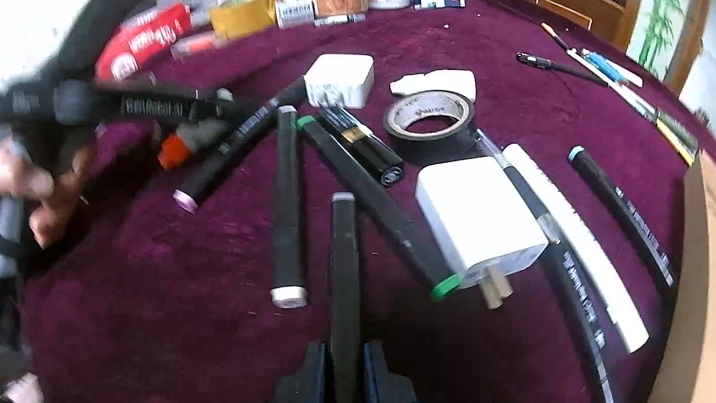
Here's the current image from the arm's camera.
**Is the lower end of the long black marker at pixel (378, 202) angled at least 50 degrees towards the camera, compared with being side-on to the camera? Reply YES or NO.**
NO

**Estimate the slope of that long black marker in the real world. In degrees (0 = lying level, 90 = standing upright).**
1 degree.

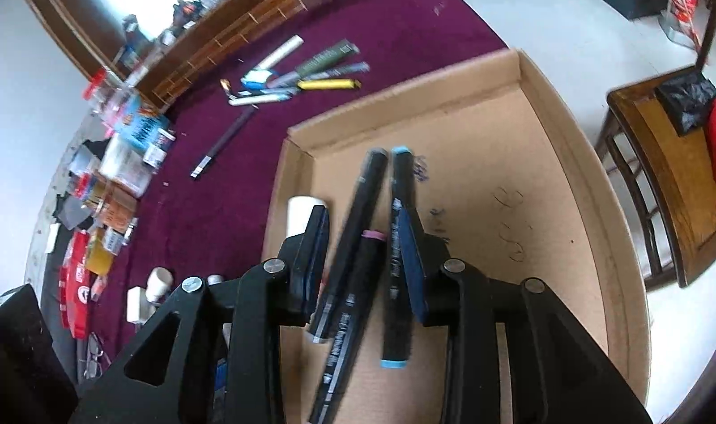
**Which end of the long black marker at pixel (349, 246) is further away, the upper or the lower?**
The upper end.

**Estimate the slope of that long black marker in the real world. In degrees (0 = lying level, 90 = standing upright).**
0 degrees.

